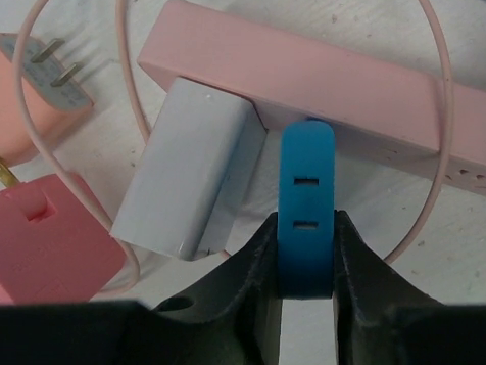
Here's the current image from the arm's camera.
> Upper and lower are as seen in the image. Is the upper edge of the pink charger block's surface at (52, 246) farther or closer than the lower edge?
Farther.
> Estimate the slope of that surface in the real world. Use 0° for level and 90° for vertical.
90°.
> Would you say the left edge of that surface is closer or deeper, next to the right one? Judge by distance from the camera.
Closer.
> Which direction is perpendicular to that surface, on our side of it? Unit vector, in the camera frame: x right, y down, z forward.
[0.82, -0.42, -0.39]
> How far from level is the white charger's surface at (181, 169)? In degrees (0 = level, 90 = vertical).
27°.
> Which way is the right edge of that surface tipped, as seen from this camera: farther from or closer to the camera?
Closer.
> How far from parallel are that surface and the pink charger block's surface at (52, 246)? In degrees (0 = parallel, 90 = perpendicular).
72°.
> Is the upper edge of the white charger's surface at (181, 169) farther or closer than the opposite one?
Farther.
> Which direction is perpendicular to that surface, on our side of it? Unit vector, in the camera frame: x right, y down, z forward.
[-0.15, -0.13, -0.98]
